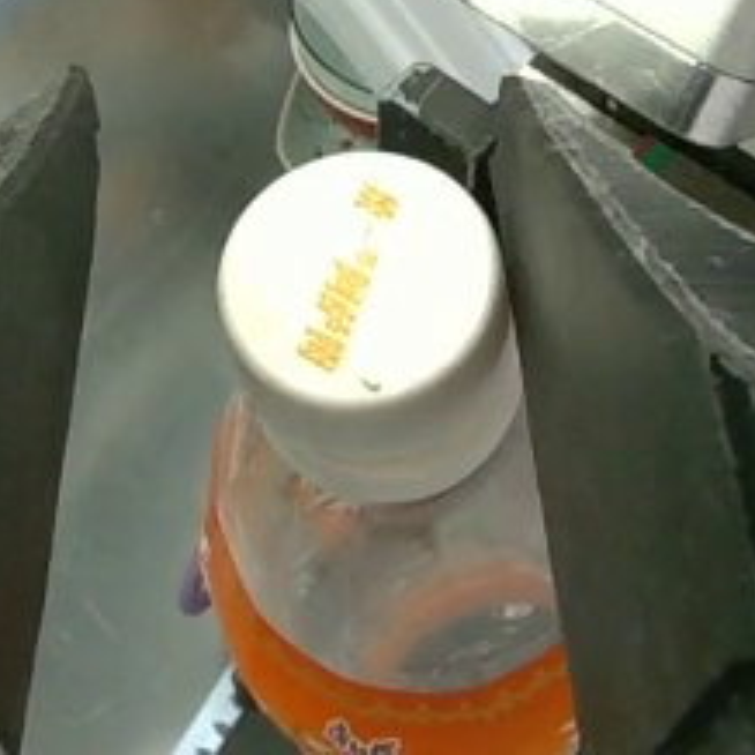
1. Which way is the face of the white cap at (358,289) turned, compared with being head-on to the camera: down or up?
Up
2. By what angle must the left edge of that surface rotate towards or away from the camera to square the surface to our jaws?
Turn it 7 degrees towards the camera
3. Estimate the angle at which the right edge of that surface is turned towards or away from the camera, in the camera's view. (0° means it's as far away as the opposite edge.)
6 degrees towards the camera
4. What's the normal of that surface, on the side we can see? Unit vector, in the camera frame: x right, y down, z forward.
[-0.09, -0.41, -0.91]
